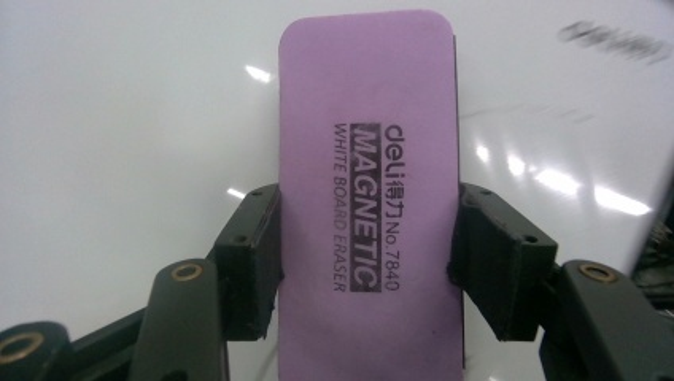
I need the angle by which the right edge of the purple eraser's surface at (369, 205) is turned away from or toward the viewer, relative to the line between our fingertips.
toward by 8 degrees
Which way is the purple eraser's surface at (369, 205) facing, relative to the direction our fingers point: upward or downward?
up
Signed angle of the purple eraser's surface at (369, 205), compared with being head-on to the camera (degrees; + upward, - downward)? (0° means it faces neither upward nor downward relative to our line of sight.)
-5
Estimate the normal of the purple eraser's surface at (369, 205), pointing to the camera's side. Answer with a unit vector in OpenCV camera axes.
x=-0.13, y=0.04, z=-0.99
